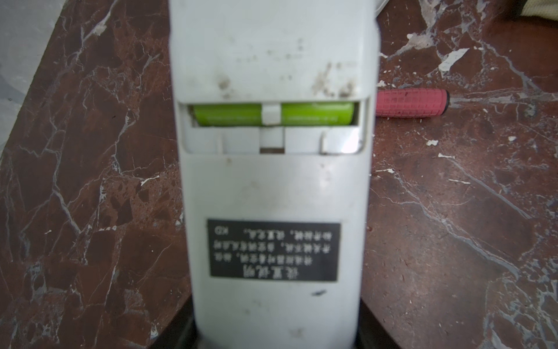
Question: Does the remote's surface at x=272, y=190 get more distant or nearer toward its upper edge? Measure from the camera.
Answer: nearer

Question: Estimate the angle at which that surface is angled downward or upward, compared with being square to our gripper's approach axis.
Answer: 17 degrees up

